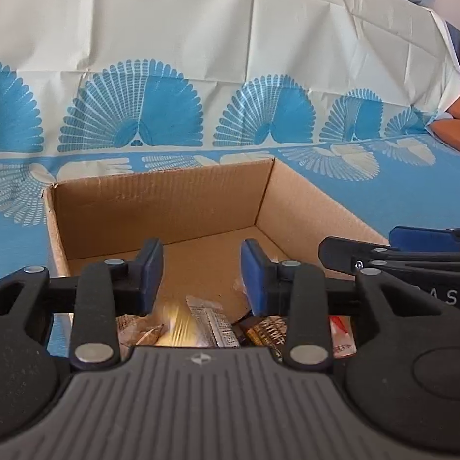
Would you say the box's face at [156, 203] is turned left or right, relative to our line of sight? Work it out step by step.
Normal (right, down, forward): (0.51, 0.59, -0.63)
Result: right

